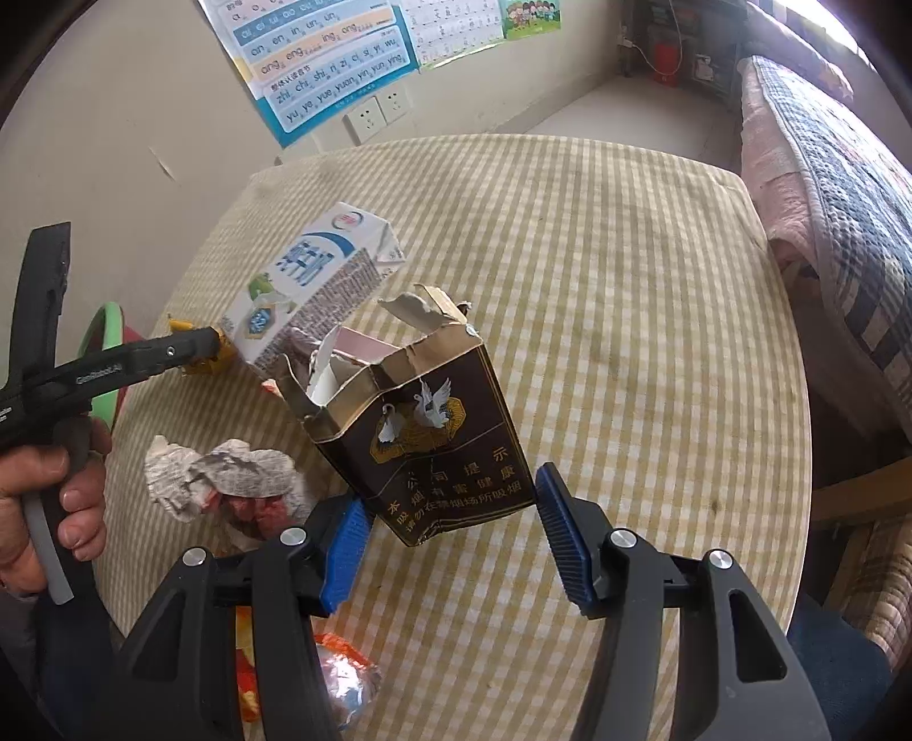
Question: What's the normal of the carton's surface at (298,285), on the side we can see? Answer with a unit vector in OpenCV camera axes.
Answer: x=-0.14, y=-0.40, z=-0.91

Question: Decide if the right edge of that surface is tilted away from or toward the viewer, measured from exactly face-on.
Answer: toward the viewer

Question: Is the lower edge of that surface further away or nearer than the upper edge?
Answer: nearer

